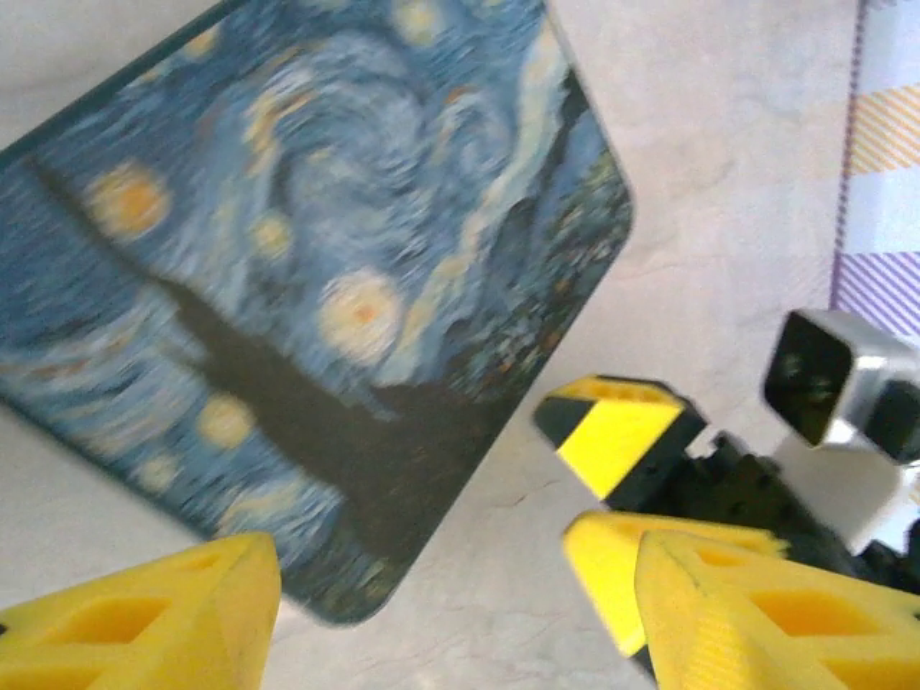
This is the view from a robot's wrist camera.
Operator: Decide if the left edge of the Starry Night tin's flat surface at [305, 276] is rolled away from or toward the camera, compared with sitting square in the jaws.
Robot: toward the camera
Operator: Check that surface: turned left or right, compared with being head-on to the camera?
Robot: right
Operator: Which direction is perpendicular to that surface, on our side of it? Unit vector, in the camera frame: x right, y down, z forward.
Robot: [0.66, 0.08, -0.75]
